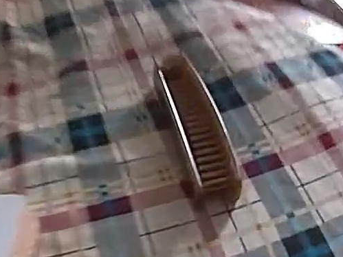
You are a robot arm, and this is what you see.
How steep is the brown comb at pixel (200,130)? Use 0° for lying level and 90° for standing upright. 2 deg
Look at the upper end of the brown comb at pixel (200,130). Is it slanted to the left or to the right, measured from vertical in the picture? To the left
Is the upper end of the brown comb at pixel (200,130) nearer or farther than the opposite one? Farther
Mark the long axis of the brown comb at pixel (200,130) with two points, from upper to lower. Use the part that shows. (170,57) and (226,205)
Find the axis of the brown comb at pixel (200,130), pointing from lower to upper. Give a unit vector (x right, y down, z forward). (-0.22, -0.70, 0.68)
